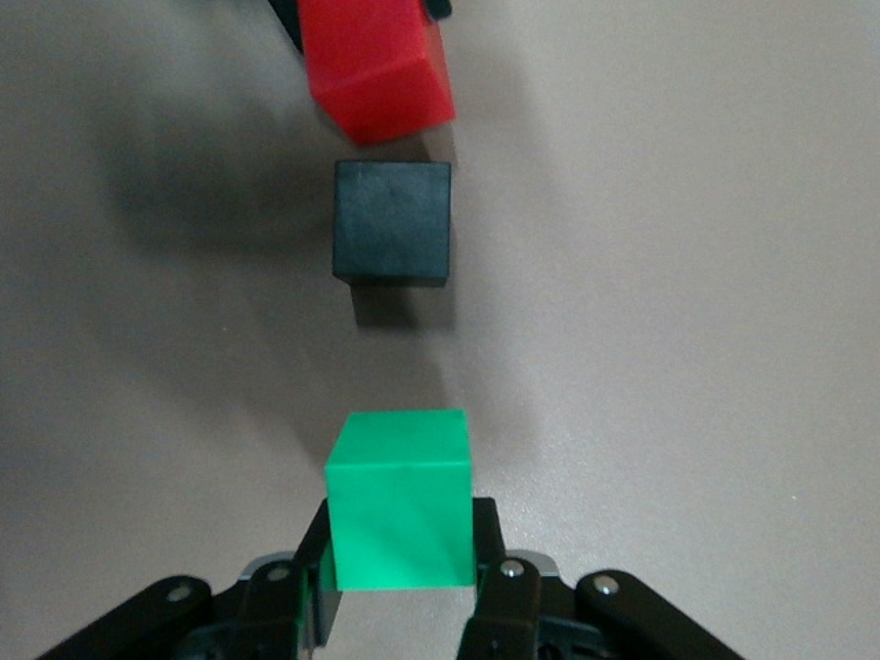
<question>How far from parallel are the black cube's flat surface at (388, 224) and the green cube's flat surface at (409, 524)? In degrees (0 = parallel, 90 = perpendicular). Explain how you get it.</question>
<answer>Normal (right, down, forward): [0.03, 0.03, -1.00]
Other normal: [-0.01, 0.06, -1.00]
Result: 3°</answer>
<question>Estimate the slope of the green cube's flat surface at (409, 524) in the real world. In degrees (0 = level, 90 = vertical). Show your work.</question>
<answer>Normal (right, down, forward): [-0.01, 0.06, -1.00]
Up: [0.02, 0.01, -1.00]
Result: 4°</answer>
